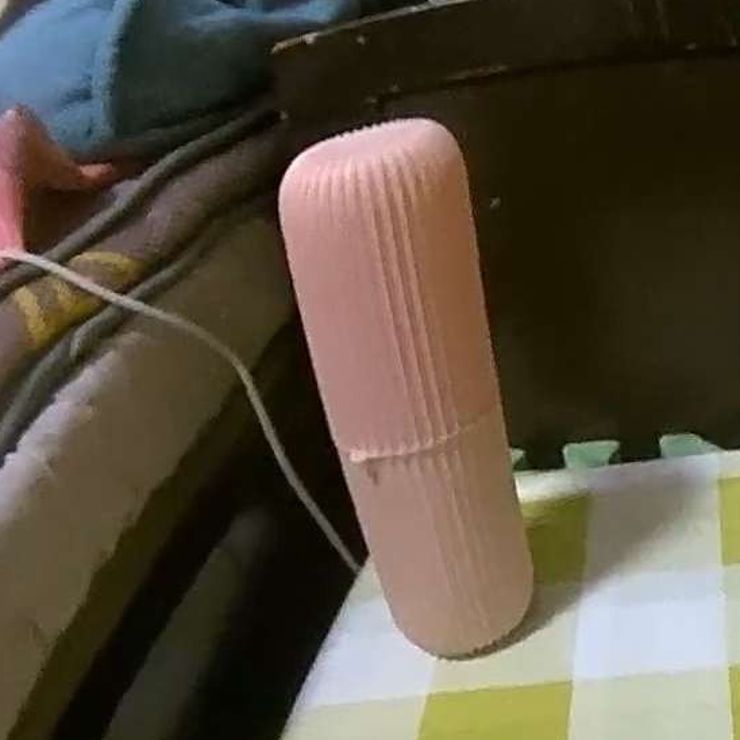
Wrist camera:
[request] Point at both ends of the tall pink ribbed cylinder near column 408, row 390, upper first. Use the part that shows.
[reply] column 359, row 129 and column 477, row 650
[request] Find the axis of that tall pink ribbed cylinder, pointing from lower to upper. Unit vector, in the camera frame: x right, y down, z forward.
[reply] x=-0.25, y=-0.89, z=-0.38
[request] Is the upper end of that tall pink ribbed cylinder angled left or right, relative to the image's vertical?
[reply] left
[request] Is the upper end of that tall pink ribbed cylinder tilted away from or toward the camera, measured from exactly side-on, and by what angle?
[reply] 26° toward
